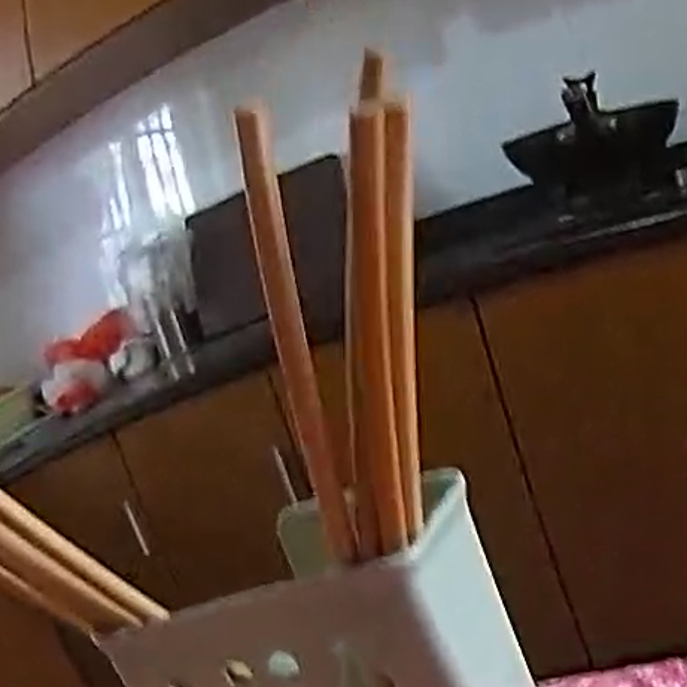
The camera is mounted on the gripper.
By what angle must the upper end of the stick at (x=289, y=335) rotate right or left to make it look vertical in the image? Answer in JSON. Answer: {"turn": "right", "degrees": 12}
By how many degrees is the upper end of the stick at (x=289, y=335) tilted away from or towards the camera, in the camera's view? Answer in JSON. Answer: {"direction": "towards", "degrees": 32}
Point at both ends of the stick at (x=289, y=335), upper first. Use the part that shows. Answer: (x=250, y=105) and (x=349, y=563)
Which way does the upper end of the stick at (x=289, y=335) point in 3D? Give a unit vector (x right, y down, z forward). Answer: (-0.19, -0.83, -0.52)
